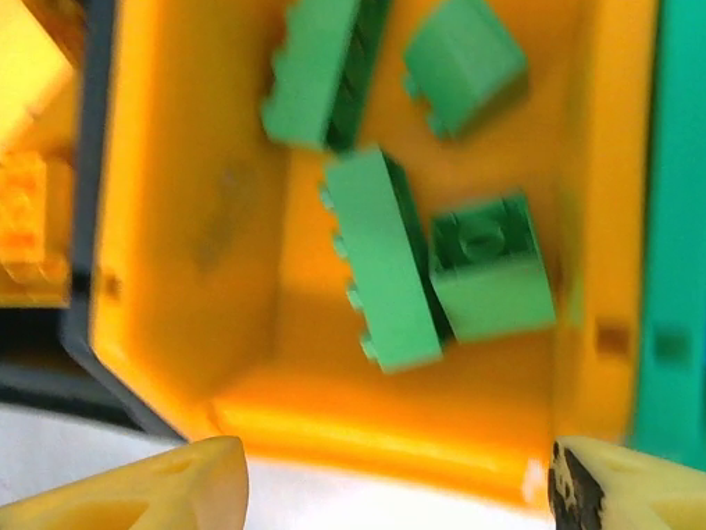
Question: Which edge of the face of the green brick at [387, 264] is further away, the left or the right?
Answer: left

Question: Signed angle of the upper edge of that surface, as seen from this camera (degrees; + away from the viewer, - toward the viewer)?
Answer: -1

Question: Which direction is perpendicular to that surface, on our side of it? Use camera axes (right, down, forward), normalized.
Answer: x=-0.29, y=0.02, z=-0.96

